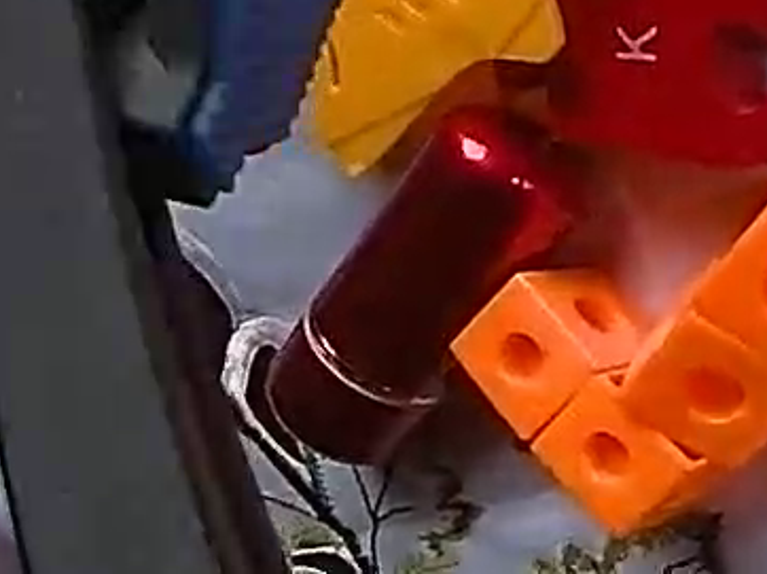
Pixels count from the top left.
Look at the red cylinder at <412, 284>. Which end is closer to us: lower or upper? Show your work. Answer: Ends: upper <538, 132>; lower <282, 428>
Axis, lower to upper (right, down, forward): x=0.52, y=-0.66, z=-0.54
Result: upper
